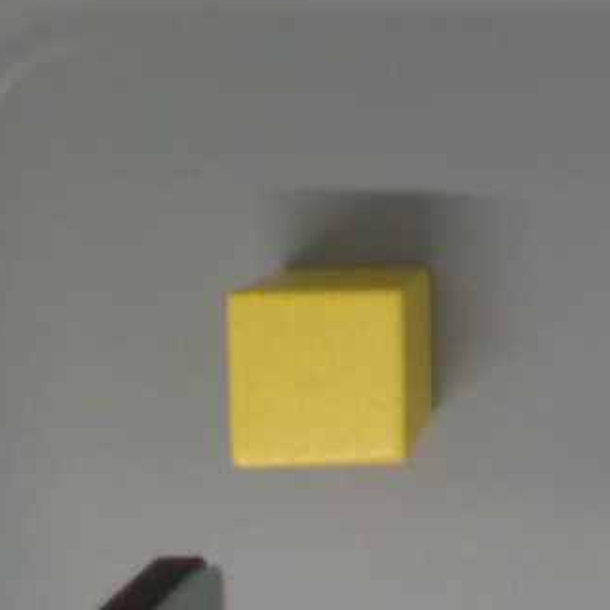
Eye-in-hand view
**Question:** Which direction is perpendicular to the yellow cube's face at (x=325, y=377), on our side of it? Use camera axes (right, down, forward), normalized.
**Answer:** x=-0.21, y=0.13, z=-0.97

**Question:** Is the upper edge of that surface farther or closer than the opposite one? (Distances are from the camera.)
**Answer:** closer

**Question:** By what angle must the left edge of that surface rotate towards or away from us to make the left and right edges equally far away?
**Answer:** turn it 11 deg towards us

